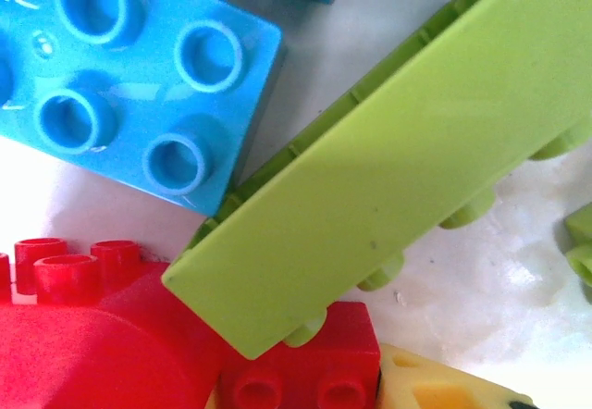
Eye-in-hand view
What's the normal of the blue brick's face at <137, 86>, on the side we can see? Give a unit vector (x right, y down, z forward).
x=-0.01, y=0.27, z=-0.96
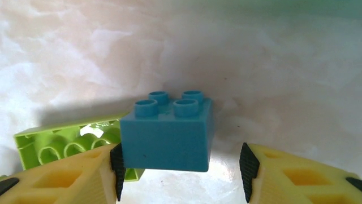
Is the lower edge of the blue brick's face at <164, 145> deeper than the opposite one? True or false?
true
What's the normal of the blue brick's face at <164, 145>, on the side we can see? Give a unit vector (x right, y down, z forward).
x=-0.21, y=0.26, z=-0.94
